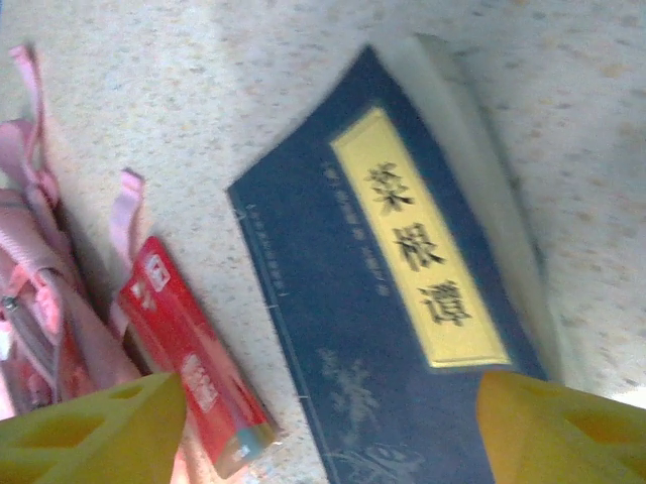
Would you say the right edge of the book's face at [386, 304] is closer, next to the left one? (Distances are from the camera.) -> Yep
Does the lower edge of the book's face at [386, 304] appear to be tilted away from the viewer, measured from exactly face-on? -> Yep
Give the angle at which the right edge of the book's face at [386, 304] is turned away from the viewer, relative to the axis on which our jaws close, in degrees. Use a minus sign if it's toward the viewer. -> -42
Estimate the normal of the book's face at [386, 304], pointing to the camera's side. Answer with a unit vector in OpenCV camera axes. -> (-0.68, 0.26, -0.68)
